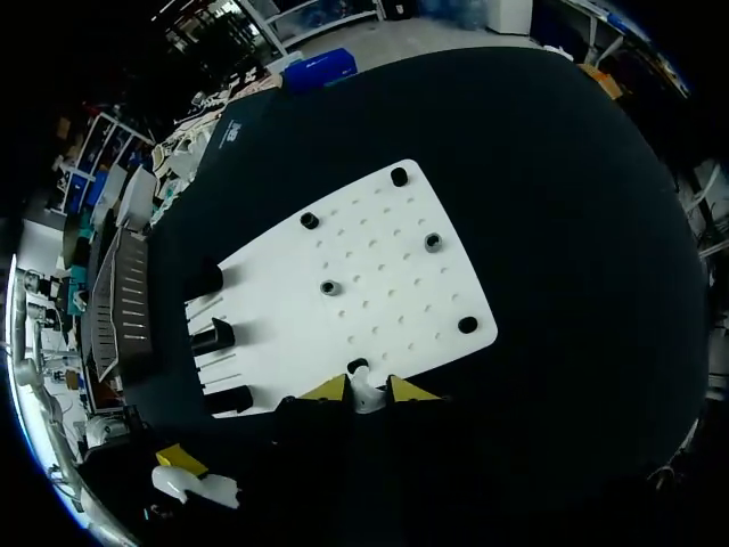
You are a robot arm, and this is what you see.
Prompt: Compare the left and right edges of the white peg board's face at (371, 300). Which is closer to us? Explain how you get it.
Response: Normal (right, down, forward): x=-0.28, y=-0.16, z=-0.95
Result: the right edge

